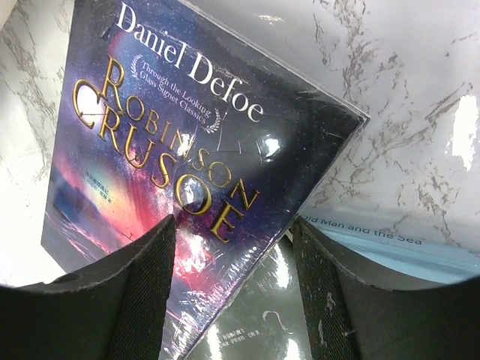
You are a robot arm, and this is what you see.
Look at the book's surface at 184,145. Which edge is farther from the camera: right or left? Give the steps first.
Normal (right, down, forward): (-0.46, 0.28, -0.84)
Result: Left.

